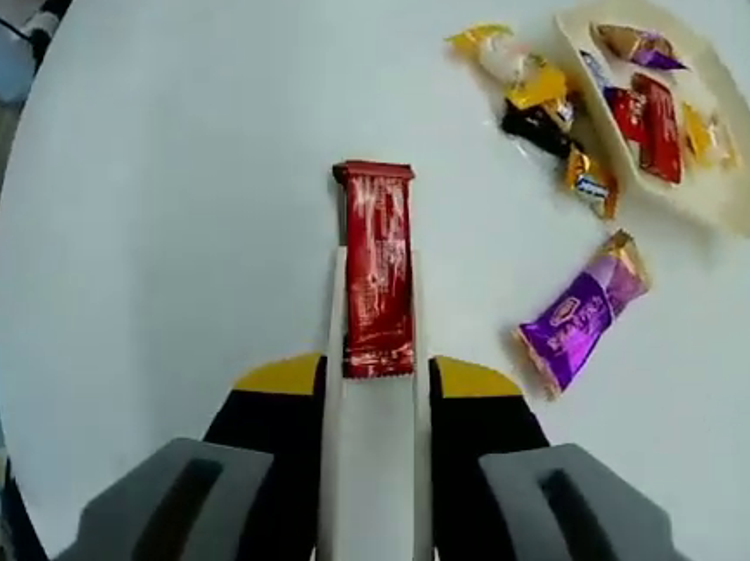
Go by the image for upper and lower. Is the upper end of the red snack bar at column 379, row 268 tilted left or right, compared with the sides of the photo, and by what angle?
Left by 2°

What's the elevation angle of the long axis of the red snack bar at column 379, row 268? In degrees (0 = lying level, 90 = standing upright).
3°

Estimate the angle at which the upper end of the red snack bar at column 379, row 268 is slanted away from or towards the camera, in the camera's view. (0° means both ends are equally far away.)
Away from the camera by 8°

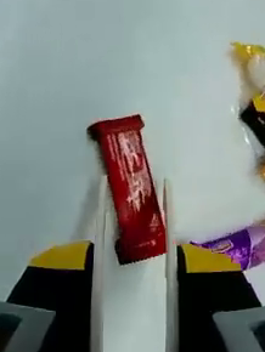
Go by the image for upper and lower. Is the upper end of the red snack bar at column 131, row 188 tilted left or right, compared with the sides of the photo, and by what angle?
Left by 13°

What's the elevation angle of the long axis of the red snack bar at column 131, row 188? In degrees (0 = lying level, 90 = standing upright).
1°

